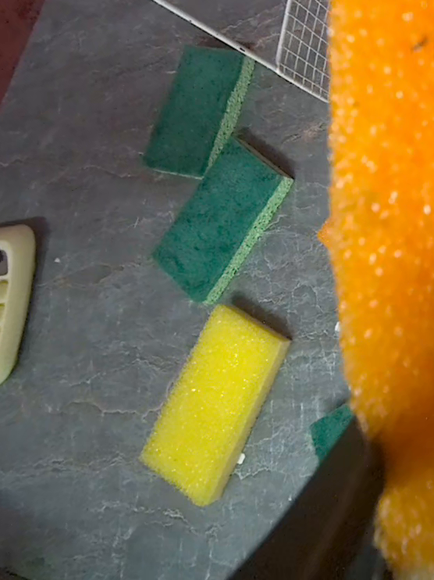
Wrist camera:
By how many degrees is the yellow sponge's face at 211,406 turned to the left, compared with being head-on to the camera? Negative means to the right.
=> 41
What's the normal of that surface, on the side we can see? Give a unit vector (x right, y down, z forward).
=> (-0.66, -0.06, -0.75)
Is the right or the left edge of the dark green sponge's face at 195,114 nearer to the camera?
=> Right
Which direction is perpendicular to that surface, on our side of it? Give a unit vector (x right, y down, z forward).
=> (-0.63, -0.05, -0.77)
